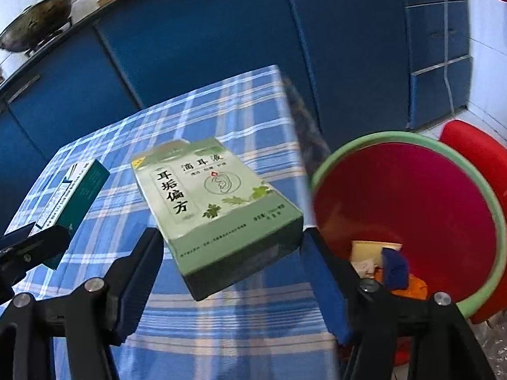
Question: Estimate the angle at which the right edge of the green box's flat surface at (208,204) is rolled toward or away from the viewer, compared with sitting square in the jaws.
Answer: 6 degrees toward the viewer

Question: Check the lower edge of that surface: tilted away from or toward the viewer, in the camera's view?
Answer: toward the viewer

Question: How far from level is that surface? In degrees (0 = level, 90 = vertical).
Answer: 15 degrees

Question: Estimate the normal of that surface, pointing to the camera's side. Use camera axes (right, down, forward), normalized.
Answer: (-0.04, -0.70, -0.71)

